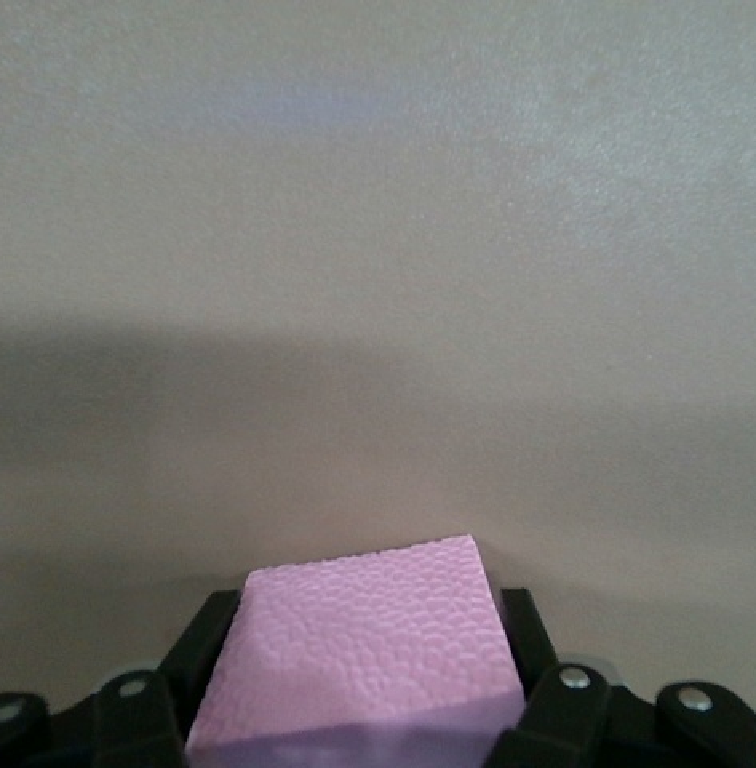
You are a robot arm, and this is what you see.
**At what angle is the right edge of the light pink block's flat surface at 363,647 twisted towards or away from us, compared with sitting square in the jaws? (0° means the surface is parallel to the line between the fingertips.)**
3 degrees towards us

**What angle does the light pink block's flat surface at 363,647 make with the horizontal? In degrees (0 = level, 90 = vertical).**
81 degrees

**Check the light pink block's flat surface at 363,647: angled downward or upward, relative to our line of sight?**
upward

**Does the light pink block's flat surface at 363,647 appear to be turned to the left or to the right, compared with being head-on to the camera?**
to the left

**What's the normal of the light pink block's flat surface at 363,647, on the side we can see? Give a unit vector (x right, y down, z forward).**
x=-0.09, y=-0.94, z=-0.33

